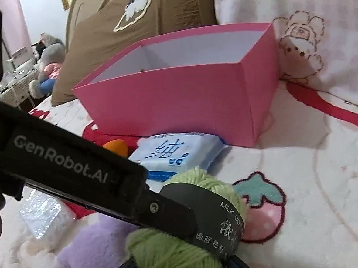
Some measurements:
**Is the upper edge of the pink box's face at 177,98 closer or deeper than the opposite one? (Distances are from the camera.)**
closer

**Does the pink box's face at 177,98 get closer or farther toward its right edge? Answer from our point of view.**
closer

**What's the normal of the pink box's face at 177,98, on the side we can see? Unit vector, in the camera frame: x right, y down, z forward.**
x=-0.45, y=0.64, z=-0.62

